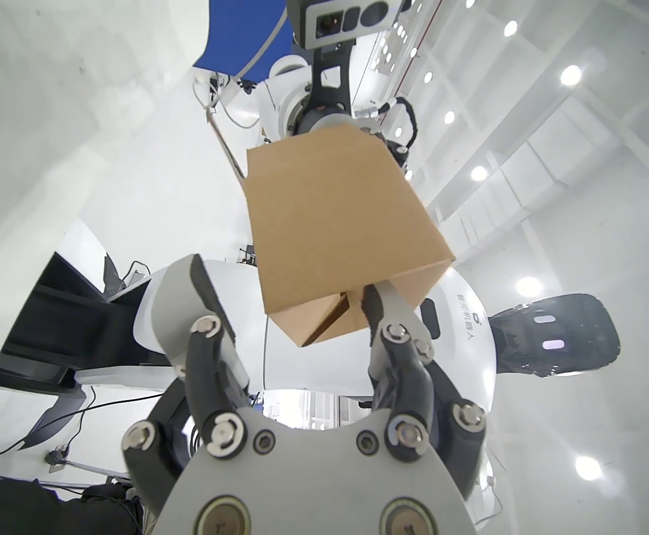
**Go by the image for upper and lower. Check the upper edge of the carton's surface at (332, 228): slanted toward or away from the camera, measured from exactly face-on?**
away from the camera

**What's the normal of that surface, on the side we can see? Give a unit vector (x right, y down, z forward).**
[-0.08, -0.42, -0.90]

